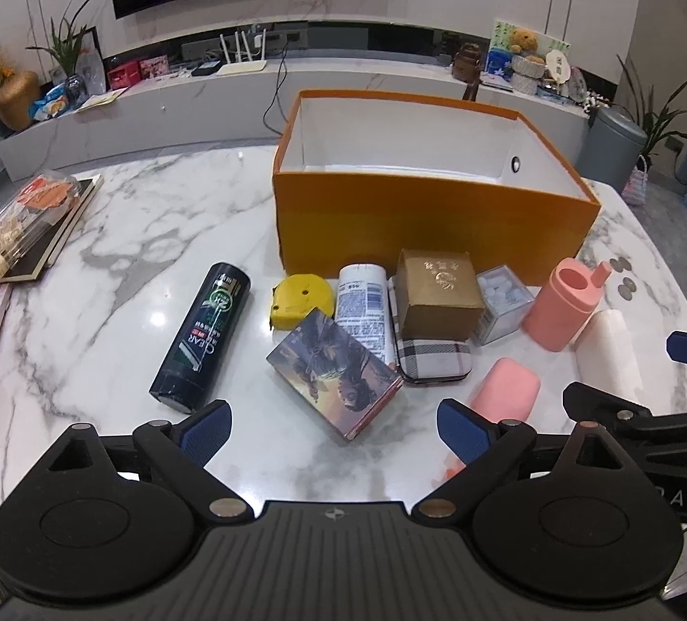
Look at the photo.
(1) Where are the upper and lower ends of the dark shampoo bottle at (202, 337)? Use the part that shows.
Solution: (234, 266) and (172, 408)
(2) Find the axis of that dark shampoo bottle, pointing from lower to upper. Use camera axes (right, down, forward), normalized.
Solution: (0.18, -0.79, 0.59)
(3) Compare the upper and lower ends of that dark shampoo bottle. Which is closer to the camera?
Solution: the lower end
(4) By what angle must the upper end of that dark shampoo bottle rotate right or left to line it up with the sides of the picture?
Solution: turn it left by 24°
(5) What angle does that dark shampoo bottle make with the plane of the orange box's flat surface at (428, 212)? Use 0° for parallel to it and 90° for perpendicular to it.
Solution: 82°
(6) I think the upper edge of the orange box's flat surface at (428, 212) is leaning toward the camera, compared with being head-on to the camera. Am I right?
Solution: yes
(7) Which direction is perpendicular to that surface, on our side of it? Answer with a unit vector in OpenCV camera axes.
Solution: (-0.04, 0.79, -0.61)
